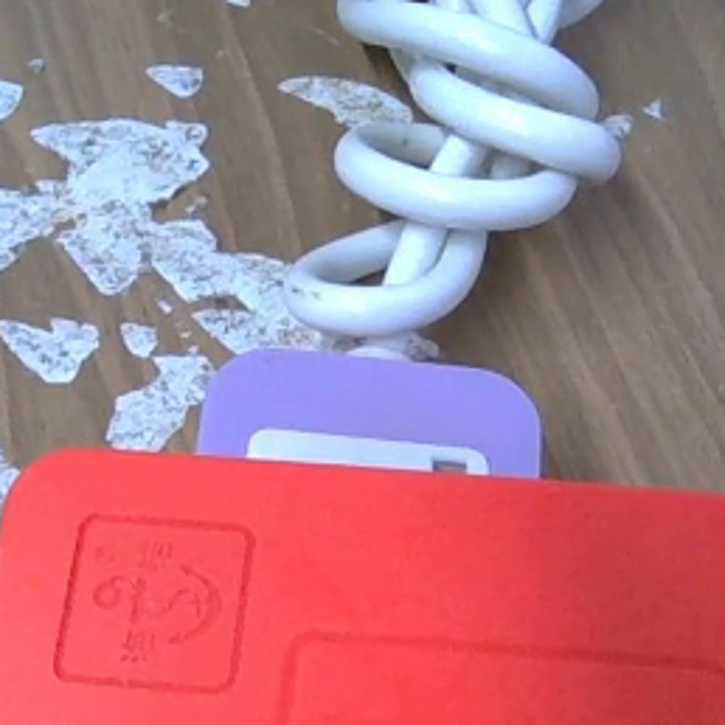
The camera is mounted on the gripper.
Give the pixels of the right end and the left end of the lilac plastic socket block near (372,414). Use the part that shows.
(544,431) and (201,397)

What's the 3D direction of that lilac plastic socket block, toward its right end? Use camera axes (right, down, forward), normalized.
[1.00, 0.10, 0.00]

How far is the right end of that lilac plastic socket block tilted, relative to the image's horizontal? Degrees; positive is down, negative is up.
6

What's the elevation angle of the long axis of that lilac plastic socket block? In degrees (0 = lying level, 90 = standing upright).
0°

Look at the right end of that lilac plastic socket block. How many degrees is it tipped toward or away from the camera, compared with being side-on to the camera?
1° away

